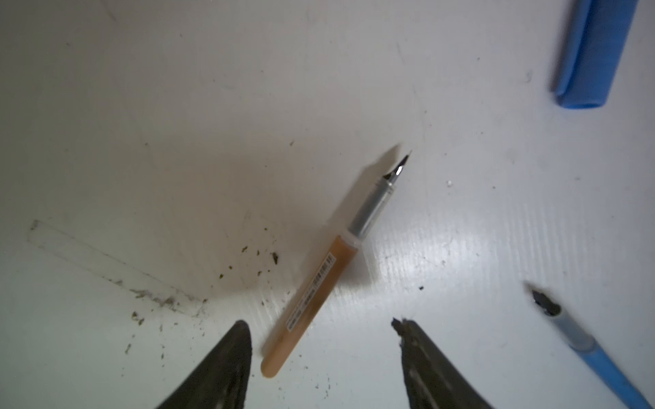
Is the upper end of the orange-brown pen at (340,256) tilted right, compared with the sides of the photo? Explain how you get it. Ends: upper (407,153); lower (263,375)
Result: yes
